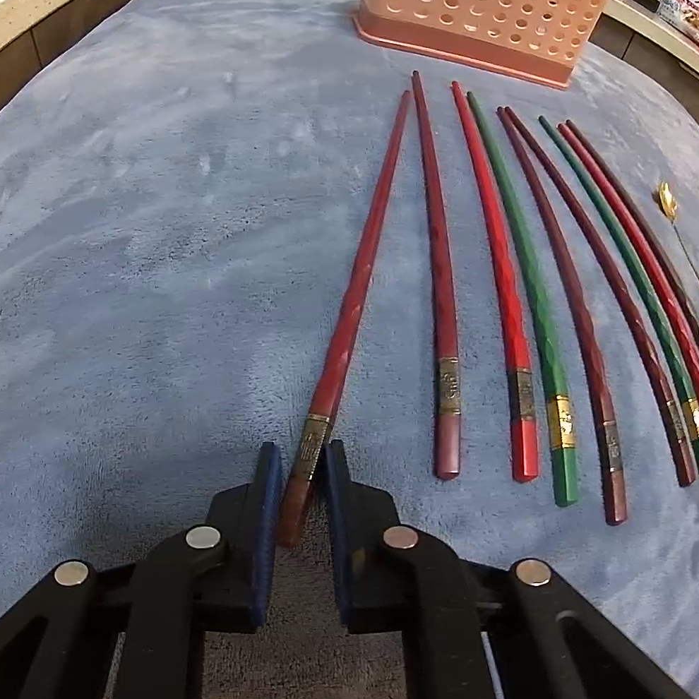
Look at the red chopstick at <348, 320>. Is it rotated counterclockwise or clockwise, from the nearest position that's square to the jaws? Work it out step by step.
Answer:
Ends: upper <407, 93>; lower <280, 546>
Axis, lower to upper (right, down, forward): [0.23, -0.86, 0.46]
Fingers: [-0.12, -0.28, 0.95]
Result: clockwise
